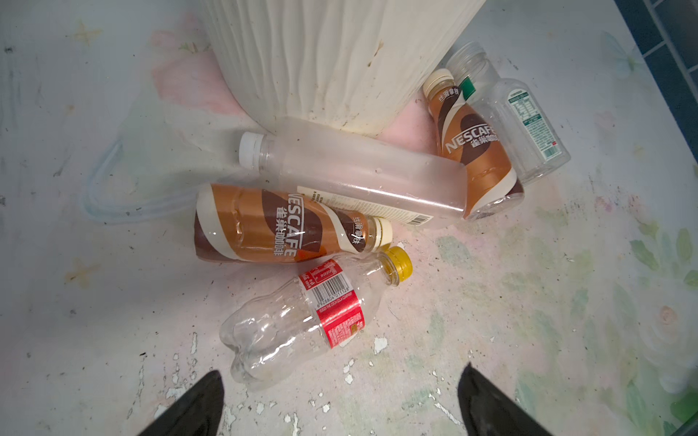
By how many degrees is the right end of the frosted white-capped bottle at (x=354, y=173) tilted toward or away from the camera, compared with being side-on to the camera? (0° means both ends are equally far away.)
Away by 12°.

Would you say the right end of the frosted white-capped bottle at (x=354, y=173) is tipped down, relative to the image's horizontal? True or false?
True.

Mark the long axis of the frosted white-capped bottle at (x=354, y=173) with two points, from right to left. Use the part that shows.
(x=467, y=202) and (x=240, y=145)

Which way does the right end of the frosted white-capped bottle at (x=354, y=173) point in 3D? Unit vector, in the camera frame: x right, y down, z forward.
[0.96, 0.20, 0.19]

